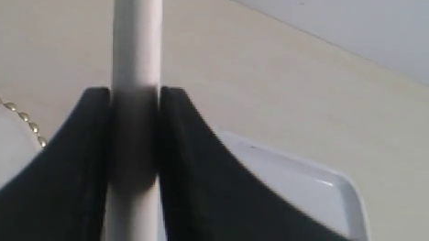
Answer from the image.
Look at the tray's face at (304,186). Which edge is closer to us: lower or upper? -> the lower edge
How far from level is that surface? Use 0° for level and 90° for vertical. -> 2°
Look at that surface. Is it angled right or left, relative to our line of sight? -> right
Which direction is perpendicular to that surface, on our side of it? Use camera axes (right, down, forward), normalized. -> [0.46, -0.45, -0.77]
